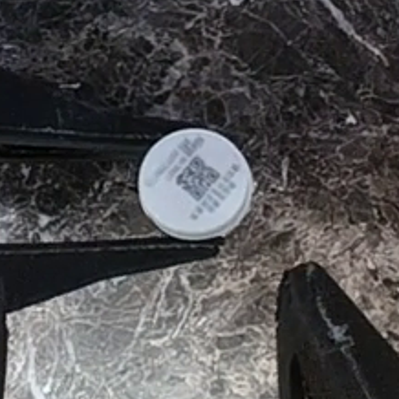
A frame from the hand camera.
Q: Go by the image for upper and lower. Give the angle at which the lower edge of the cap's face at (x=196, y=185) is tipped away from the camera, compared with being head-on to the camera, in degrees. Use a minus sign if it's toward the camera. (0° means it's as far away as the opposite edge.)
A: -8
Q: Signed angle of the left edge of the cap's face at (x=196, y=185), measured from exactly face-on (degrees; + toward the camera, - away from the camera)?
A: -4
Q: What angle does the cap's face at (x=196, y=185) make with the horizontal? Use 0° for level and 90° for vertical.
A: 9°
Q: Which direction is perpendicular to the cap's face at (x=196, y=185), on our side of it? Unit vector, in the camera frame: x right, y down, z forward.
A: [-0.06, -0.11, -0.99]
